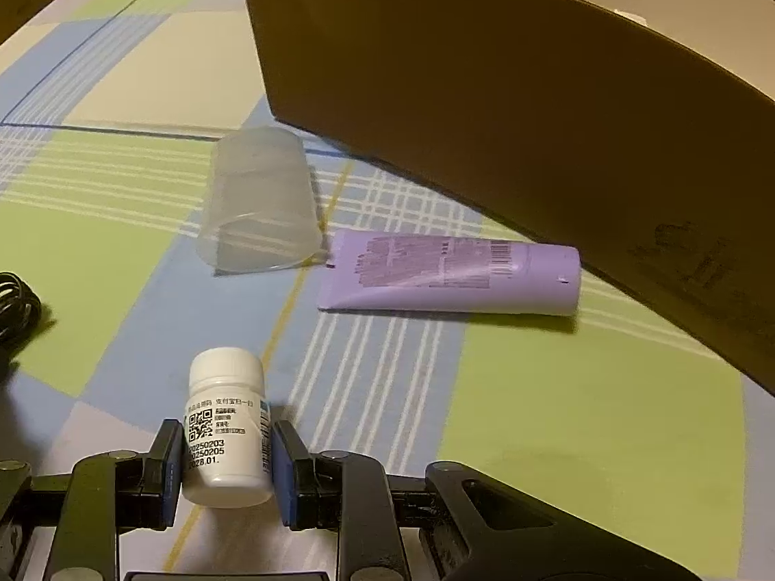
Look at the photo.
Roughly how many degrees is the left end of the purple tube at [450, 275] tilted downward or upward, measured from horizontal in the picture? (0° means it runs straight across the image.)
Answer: upward by 3 degrees
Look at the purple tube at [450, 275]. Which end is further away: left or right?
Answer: the left end
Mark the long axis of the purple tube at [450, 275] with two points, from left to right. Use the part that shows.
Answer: [319, 269] and [580, 283]
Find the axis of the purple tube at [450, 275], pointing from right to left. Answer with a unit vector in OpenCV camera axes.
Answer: [-0.96, -0.05, 0.26]
